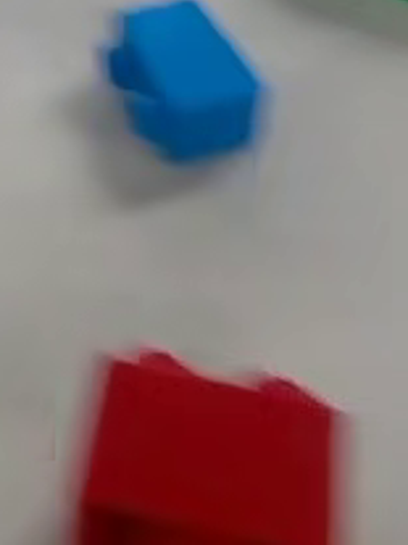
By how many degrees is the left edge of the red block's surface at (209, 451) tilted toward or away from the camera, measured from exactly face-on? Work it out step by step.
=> Normal (right, down, forward): (0.06, -0.58, -0.81)
Result: toward by 4 degrees
